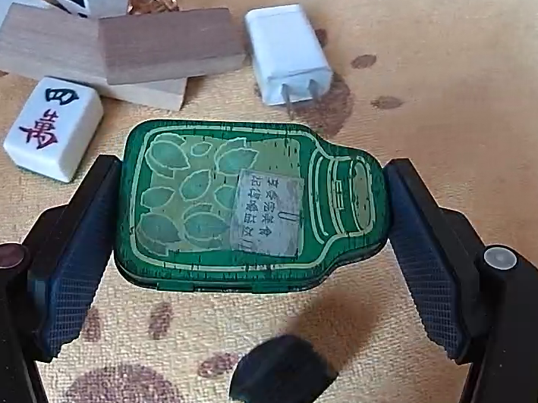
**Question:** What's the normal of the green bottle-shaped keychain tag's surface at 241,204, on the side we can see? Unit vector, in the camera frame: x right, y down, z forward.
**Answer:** x=0.07, y=-0.29, z=-0.95

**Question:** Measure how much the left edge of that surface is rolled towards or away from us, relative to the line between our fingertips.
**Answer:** Towards by 1 degree.

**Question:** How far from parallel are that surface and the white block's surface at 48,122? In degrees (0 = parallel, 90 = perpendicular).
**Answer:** 7 degrees.

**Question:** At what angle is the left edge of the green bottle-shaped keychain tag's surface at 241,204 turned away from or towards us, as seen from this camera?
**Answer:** Towards by 1 degree.

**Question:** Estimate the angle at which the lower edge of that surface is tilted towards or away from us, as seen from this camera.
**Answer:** Towards by 17 degrees.

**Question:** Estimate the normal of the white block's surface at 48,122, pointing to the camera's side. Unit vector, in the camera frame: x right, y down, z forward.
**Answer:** x=0.05, y=-0.40, z=-0.92

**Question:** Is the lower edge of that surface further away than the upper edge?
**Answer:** No.

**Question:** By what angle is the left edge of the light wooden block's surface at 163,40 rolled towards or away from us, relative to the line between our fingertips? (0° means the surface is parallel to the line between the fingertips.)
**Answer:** Towards by 14 degrees.

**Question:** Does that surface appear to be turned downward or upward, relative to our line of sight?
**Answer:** Up.

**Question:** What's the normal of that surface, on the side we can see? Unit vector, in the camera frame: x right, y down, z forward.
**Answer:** x=0.29, y=-0.23, z=-0.93

